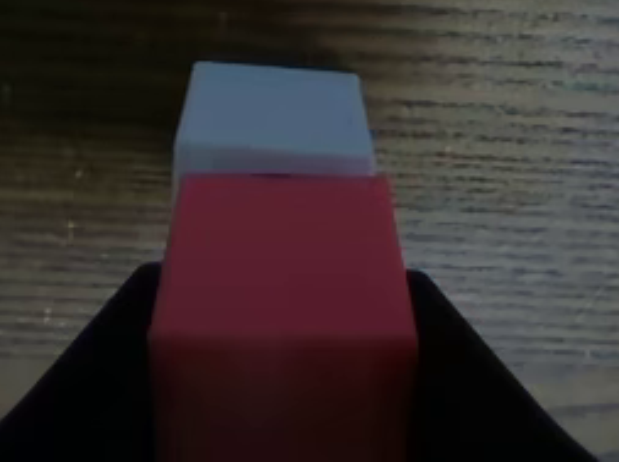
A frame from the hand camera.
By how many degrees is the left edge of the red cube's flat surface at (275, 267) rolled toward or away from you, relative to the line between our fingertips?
toward by 3°
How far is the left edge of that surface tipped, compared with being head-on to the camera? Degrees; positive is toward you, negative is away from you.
3
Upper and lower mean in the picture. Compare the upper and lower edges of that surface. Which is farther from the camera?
upper
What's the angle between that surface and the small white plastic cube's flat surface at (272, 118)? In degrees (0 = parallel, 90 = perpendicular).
2°
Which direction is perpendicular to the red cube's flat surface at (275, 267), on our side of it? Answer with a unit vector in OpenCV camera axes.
x=0.06, y=-0.77, z=-0.64
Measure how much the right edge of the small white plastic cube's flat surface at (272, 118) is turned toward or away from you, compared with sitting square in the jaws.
away by 5°
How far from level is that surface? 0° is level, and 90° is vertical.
85°
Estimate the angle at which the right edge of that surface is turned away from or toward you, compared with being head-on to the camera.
away by 7°
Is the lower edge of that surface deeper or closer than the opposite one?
closer
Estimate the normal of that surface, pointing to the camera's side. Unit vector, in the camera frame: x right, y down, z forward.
x=0.09, y=-0.77, z=-0.63
